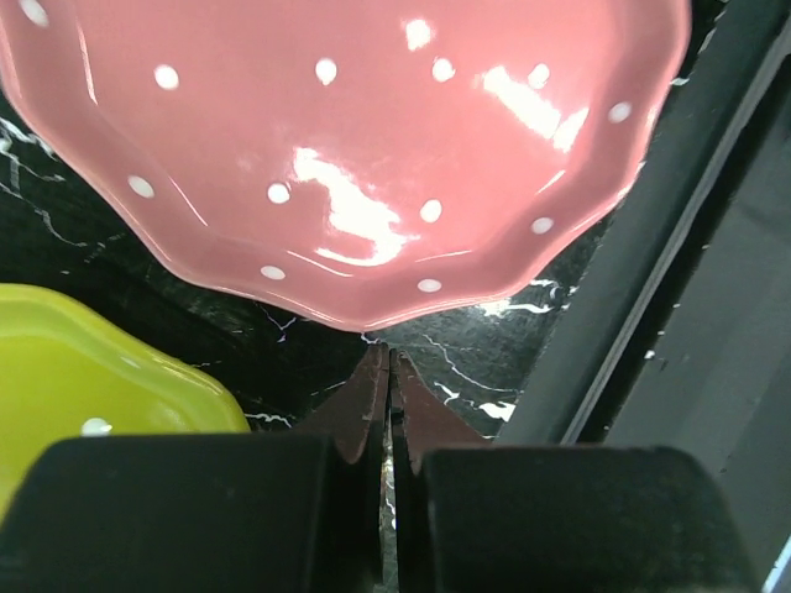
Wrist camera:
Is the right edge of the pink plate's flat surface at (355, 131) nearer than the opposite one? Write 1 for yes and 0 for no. 0
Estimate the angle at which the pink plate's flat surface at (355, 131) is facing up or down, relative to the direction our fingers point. up by 42 degrees
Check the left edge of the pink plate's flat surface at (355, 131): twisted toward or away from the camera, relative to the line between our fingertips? toward
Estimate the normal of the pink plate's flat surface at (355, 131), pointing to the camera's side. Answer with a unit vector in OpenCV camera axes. x=0.22, y=0.13, z=-0.97
